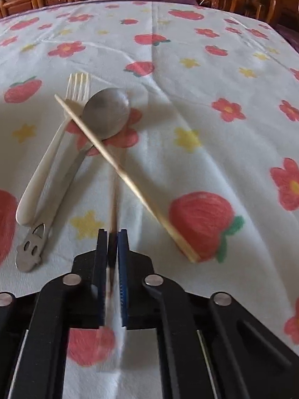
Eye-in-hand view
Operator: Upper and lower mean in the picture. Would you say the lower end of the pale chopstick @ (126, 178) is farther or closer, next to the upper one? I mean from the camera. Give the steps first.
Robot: Ends: lower (196, 262); upper (54, 95)
Axis, upper to lower (right, down, forward): x=0.63, y=0.74, z=-0.25
Result: Closer
